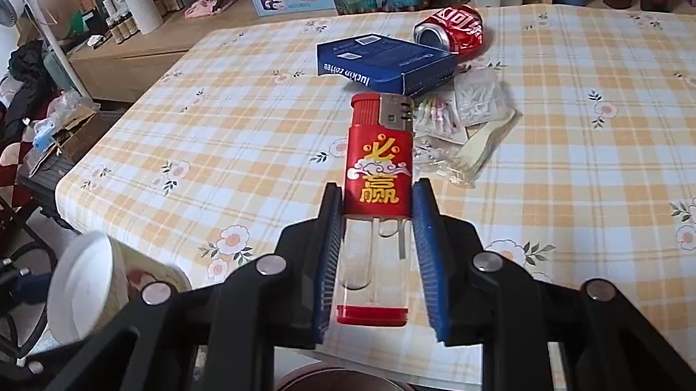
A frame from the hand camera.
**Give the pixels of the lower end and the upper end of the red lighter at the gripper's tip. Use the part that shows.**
(373,325) and (381,93)

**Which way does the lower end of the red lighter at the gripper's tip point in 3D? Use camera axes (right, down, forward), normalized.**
(-0.06, 0.96, -0.26)

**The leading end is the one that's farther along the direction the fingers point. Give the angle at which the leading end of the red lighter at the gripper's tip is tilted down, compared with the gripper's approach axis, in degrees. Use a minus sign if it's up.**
-46

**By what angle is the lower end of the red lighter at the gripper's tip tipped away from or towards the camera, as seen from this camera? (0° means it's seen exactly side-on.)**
Towards by 14 degrees.

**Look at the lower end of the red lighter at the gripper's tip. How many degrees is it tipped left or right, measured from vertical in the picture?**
Left by 2 degrees.

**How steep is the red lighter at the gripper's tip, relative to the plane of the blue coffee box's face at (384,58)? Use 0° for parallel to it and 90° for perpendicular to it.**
36 degrees.

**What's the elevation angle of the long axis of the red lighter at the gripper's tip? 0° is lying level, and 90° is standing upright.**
22 degrees.

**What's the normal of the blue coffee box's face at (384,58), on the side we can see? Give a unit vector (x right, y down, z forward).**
(-0.05, -0.78, -0.62)

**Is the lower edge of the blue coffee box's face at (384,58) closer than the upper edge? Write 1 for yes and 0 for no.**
1

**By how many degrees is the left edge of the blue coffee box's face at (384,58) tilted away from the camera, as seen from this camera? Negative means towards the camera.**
0

